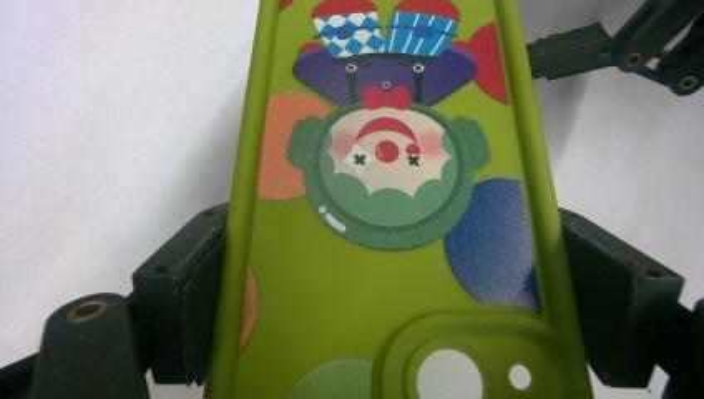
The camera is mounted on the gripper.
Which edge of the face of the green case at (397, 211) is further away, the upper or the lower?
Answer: Upper
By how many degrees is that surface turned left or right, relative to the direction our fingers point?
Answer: 1° left
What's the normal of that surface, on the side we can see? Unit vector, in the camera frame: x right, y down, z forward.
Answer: (-0.01, -0.34, -0.94)
